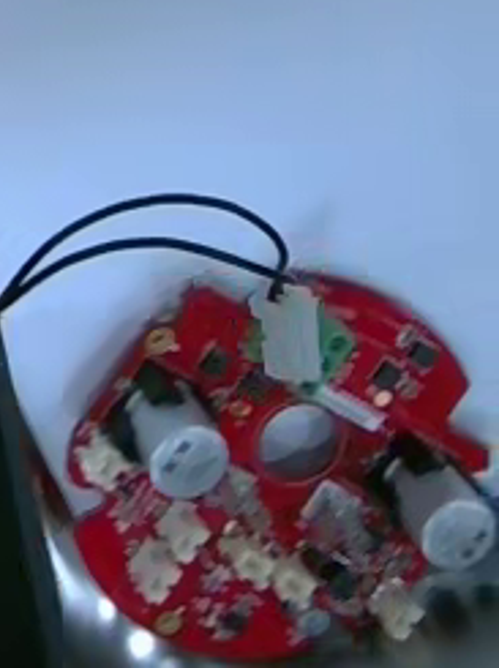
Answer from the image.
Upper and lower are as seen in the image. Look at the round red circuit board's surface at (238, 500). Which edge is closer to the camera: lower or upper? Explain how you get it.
Normal (right, down, forward): [0.43, 0.51, -0.74]
Result: The upper edge
